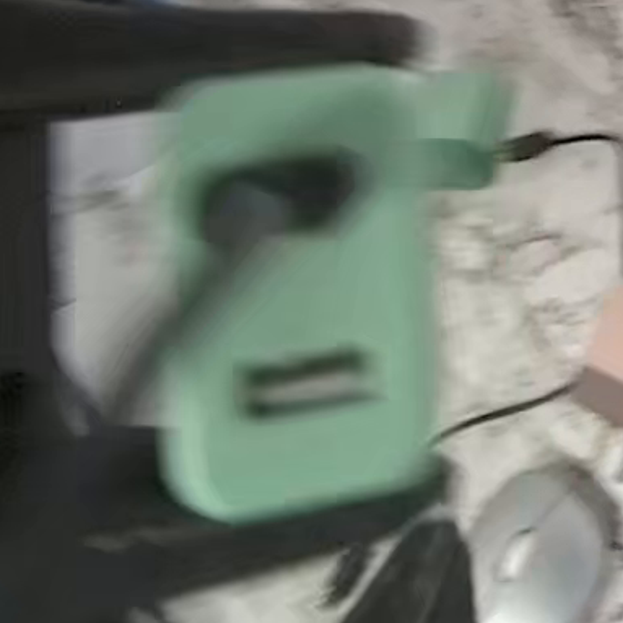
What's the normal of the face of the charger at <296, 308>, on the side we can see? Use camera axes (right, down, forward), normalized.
x=0.00, y=0.18, z=-0.98
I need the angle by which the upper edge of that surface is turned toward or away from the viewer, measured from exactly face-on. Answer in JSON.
{"direction": "toward", "degrees": 10}
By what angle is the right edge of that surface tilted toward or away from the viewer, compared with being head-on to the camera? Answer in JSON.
{"direction": "toward", "degrees": 1}
